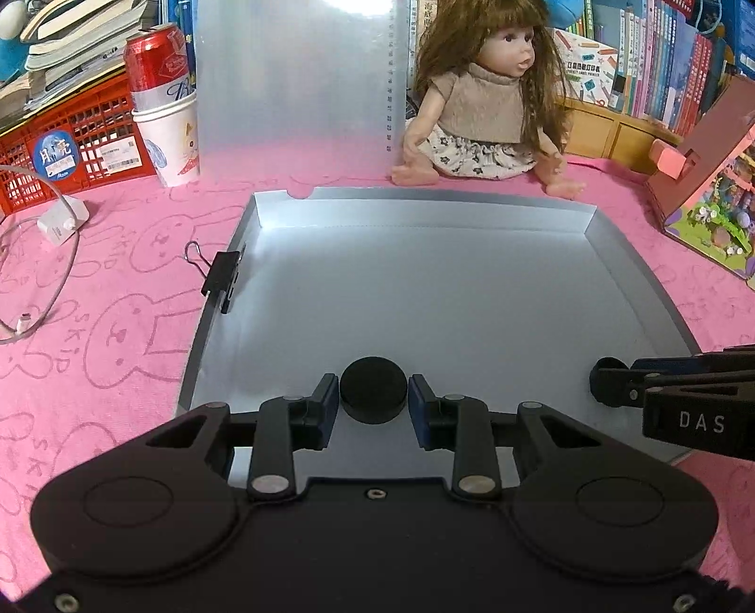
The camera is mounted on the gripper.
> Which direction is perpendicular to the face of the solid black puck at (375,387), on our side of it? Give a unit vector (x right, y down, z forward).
[0.01, -0.63, -0.78]
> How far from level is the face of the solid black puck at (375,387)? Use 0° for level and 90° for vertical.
3°
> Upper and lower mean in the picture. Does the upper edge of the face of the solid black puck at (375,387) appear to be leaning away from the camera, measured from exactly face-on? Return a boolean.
True
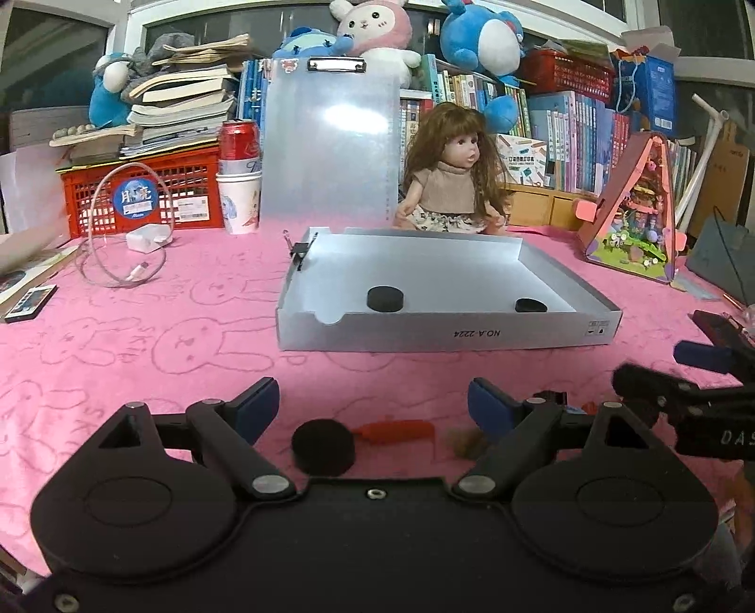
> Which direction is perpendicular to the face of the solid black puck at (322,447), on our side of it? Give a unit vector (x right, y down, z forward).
[0.05, -0.88, -0.48]
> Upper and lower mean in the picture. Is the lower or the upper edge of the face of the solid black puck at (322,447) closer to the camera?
The lower edge
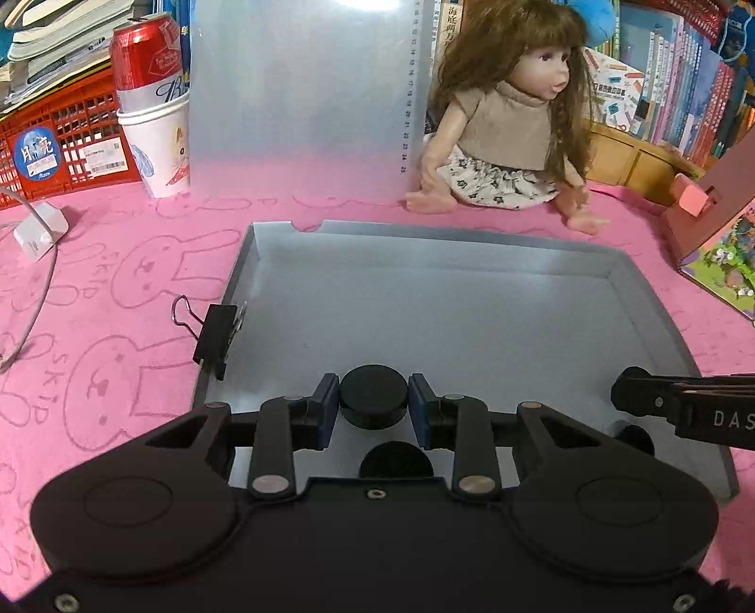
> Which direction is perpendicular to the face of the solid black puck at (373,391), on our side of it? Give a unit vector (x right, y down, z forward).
[0.02, -0.71, -0.70]
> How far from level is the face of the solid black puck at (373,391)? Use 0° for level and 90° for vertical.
6°
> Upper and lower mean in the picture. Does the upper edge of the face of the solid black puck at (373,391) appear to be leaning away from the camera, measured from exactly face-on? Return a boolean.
True
